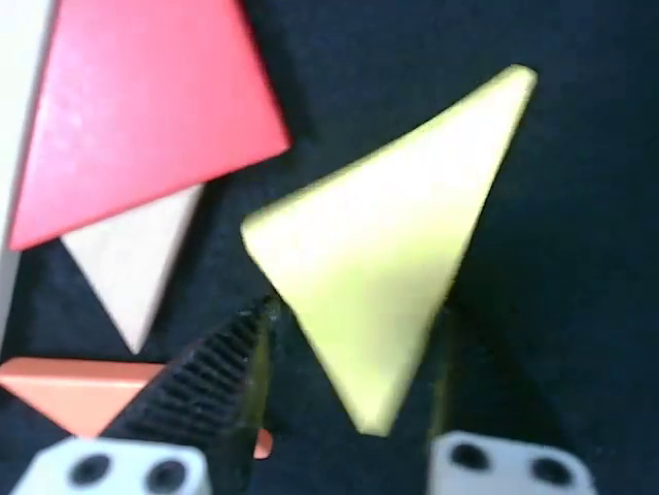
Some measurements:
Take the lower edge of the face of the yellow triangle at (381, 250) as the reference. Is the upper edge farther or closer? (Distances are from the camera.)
closer
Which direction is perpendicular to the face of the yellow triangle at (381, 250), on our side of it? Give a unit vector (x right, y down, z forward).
[-0.01, 0.42, -0.91]
